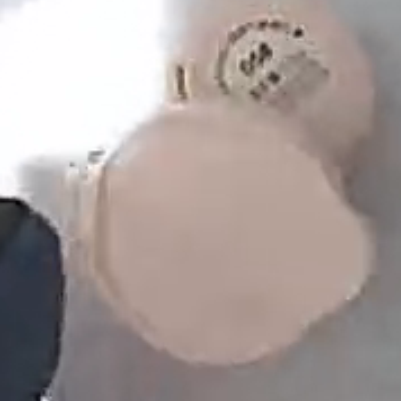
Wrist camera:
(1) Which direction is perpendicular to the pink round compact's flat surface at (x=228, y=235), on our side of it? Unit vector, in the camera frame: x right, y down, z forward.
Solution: [-0.13, 0.25, -0.96]
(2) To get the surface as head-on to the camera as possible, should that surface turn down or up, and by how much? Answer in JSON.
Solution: {"turn": "up", "degrees": 16}
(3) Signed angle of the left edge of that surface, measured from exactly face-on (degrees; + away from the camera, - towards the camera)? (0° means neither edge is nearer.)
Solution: 6
